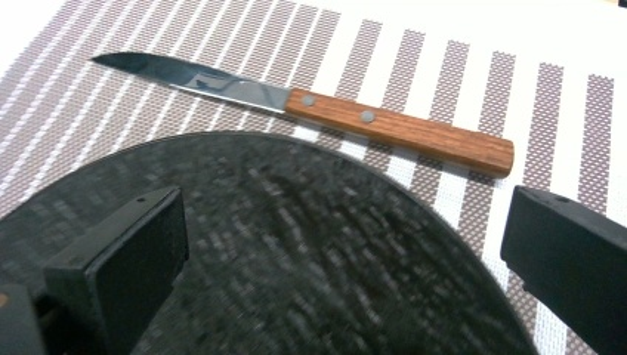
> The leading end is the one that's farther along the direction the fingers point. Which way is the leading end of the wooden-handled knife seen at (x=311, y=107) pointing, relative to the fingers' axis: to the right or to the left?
Left.
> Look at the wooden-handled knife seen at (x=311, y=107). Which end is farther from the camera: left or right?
Left.
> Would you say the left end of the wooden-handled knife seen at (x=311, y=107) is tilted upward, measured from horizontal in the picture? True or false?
True.
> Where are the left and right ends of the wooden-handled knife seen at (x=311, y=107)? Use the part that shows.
(x=93, y=52) and (x=514, y=159)
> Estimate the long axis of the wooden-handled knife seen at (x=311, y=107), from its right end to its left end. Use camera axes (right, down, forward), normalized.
[-0.93, -0.29, 0.23]
